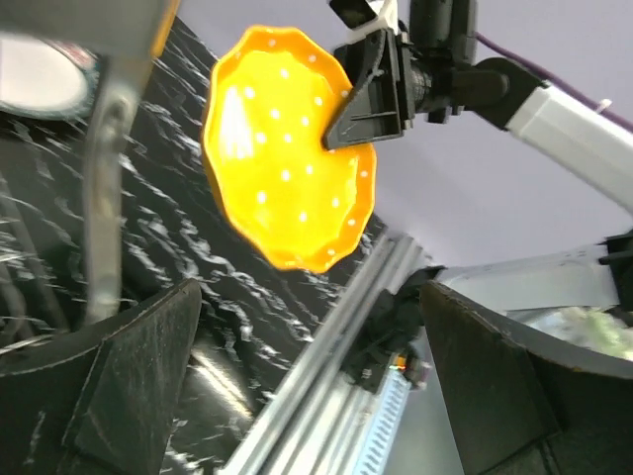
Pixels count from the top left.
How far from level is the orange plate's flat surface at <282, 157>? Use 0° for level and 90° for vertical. 33 degrees.
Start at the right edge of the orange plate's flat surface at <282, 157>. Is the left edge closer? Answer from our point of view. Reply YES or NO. YES
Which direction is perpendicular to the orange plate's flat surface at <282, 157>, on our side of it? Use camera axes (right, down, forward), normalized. x=0.71, y=-0.01, z=-0.70
